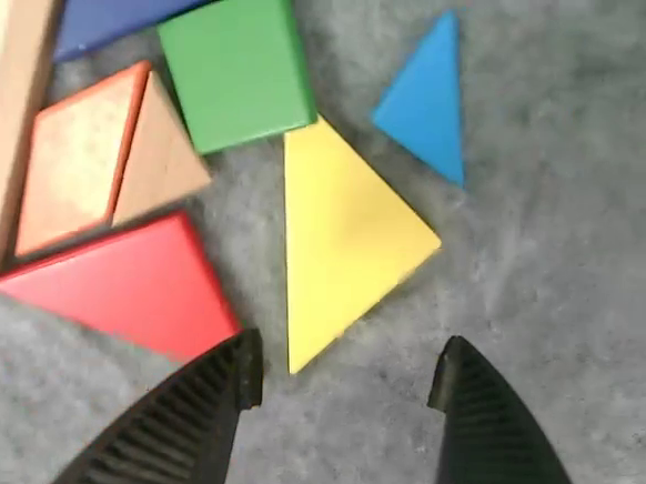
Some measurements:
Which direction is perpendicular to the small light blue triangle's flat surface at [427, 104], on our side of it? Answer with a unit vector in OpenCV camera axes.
[0.03, 0.34, -0.94]
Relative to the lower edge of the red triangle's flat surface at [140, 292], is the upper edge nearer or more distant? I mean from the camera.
Nearer.
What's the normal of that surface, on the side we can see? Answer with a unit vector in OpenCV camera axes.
[0.05, 0.36, -0.93]
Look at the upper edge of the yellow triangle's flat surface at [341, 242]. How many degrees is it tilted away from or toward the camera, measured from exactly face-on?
Toward by 19 degrees.
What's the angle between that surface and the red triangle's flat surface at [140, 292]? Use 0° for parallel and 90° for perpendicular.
3 degrees.
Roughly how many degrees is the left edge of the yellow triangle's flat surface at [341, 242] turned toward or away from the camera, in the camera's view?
Toward by 3 degrees.
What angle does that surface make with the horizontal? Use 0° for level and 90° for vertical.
3 degrees.
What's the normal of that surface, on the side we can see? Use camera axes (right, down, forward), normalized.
[0.01, 0.32, -0.95]
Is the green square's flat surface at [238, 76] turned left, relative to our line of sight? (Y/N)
Y
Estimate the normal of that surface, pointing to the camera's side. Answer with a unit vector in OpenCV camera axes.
[-0.10, 0.30, -0.95]
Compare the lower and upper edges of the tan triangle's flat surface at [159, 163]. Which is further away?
Lower.
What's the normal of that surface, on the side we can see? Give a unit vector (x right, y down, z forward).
[0.09, 0.42, -0.90]
